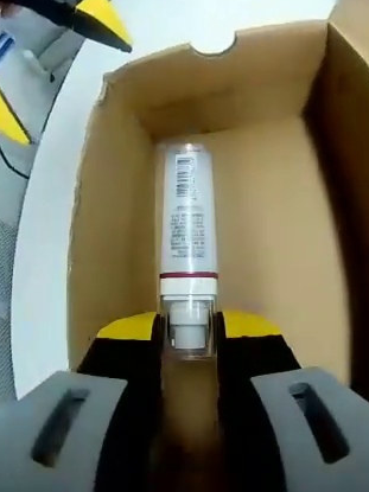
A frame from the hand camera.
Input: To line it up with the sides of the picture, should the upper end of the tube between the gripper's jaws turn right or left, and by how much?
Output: turn it 1° right
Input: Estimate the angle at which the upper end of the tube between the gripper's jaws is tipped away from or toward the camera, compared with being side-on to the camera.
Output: 14° away
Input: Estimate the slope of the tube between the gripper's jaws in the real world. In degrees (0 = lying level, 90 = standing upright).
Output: 1°
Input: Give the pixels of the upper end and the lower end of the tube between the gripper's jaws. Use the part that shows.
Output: (x=186, y=144) and (x=189, y=358)
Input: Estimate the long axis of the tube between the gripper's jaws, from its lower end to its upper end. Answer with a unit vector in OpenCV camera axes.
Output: (-0.01, -0.98, 0.22)
